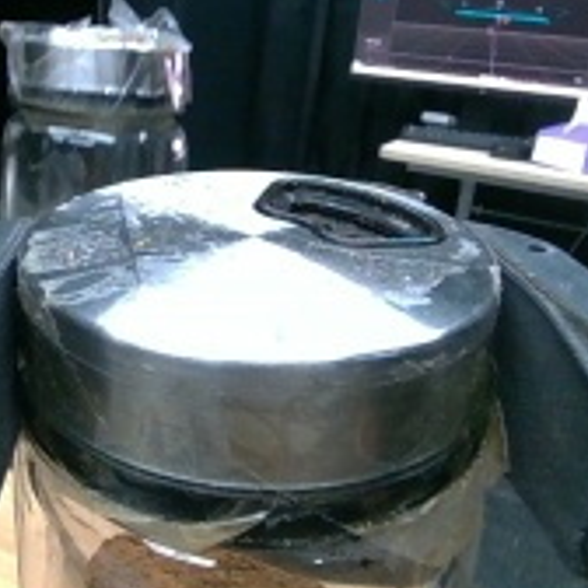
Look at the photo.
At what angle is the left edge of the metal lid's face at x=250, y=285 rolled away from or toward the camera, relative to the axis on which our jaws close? 0°
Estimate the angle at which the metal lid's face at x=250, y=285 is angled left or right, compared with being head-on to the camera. 5° right
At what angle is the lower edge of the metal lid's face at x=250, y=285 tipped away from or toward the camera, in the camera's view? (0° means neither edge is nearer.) 61° toward
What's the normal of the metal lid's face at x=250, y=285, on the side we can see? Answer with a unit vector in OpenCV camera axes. x=0.07, y=-0.87, z=-0.49
